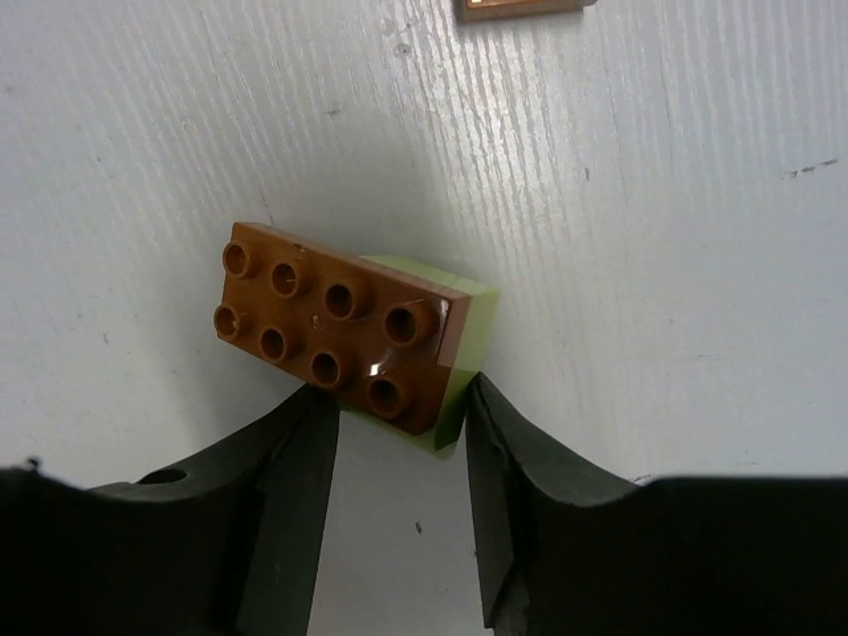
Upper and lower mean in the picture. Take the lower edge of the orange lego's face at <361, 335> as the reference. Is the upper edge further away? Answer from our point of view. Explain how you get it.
Normal (right, down, forward): (-0.44, 0.10, -0.89)
Result: no
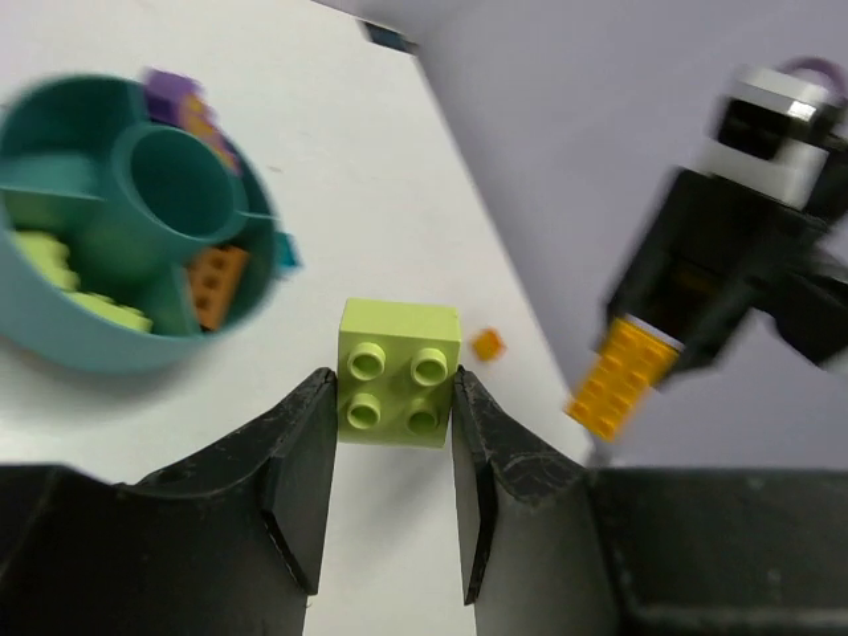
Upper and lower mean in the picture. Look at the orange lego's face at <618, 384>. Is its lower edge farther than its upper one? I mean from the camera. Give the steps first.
Normal (right, down, forward): (-0.52, 0.08, -0.85)
Result: yes
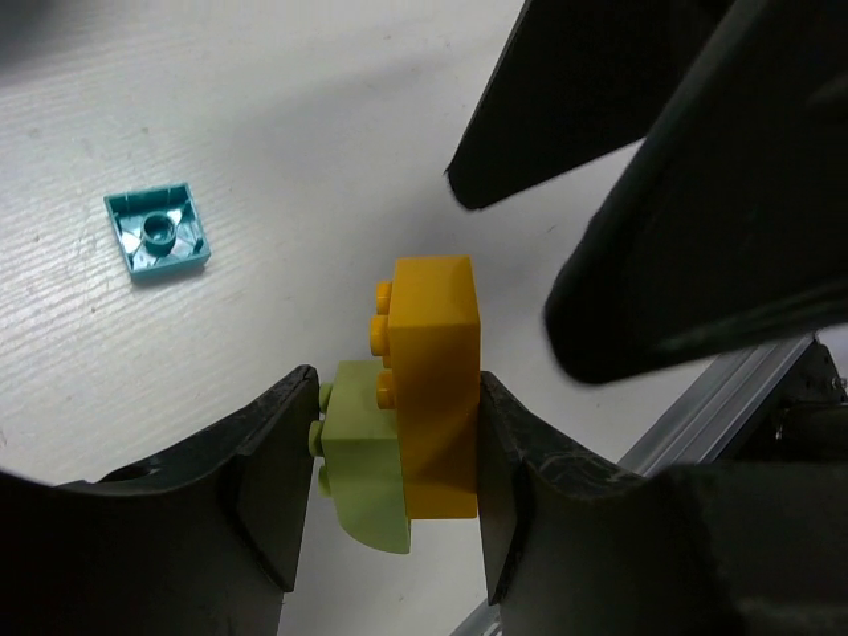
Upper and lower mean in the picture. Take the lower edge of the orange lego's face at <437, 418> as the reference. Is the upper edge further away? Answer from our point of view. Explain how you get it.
Normal (right, down, forward): (0.04, 0.50, -0.87)
Result: no
